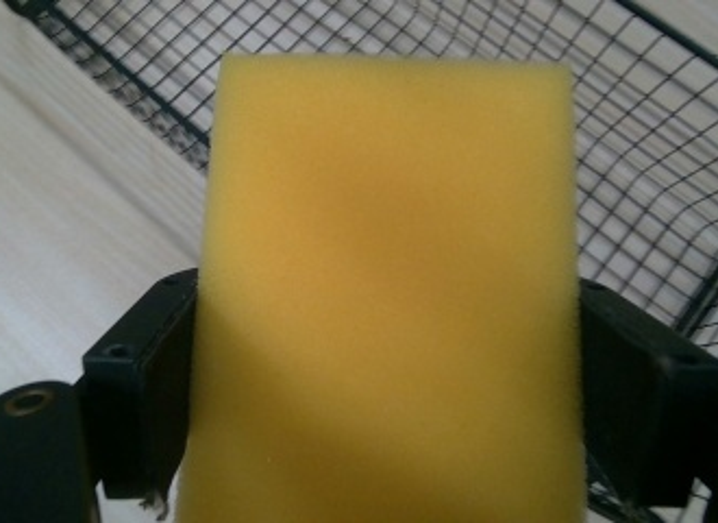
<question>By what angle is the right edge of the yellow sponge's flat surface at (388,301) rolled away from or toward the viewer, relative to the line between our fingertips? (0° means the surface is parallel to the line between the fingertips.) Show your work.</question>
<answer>Normal (right, down, forward): (0.05, -0.12, -0.99)
Line between the fingertips: (1.00, 0.01, 0.07)
Result: 1° toward</answer>
